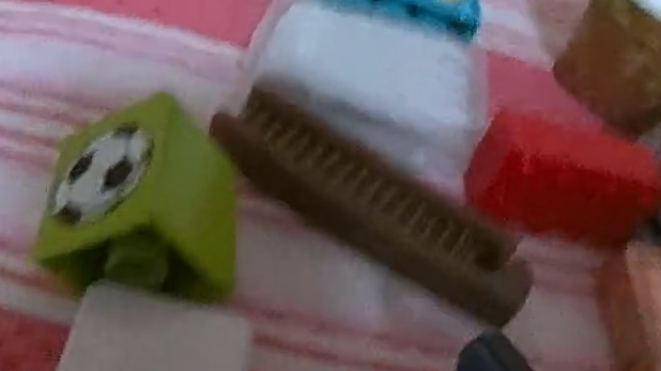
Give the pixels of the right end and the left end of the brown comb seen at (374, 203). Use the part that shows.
(522, 305) and (222, 103)
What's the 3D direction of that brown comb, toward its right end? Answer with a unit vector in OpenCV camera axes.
[0.82, 0.54, -0.18]
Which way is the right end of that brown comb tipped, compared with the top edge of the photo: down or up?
down
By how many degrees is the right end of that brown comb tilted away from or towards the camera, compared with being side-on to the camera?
towards by 7 deg
